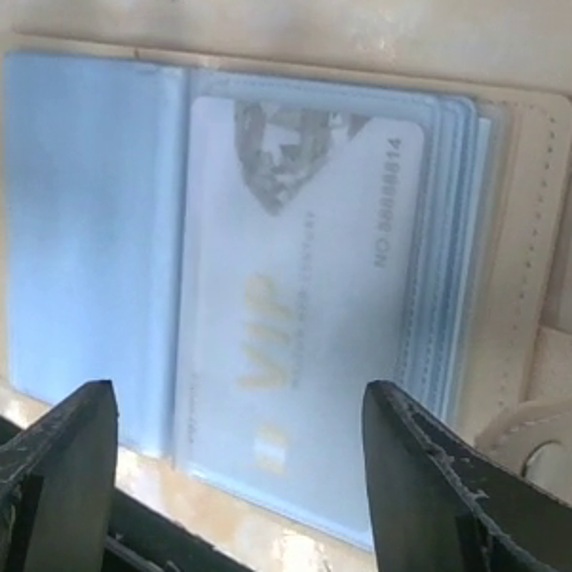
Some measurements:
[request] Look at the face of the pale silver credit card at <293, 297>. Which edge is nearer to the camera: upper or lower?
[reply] upper
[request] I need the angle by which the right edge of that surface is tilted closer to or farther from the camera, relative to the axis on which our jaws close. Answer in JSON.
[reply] {"direction": "closer", "degrees": 35}
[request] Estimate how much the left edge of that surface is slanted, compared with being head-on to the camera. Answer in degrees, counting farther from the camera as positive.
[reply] 33
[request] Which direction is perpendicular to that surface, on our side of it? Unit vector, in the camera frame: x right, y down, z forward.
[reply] x=-0.54, y=0.16, z=-0.83
